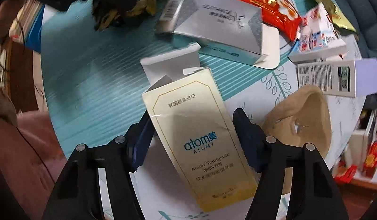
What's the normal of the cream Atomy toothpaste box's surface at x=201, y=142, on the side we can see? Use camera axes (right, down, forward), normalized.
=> [-0.01, 0.02, -1.00]
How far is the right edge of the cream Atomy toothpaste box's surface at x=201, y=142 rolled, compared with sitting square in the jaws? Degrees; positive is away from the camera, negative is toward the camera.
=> 2
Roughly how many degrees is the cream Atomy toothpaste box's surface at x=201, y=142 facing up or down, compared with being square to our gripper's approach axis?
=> 27° up
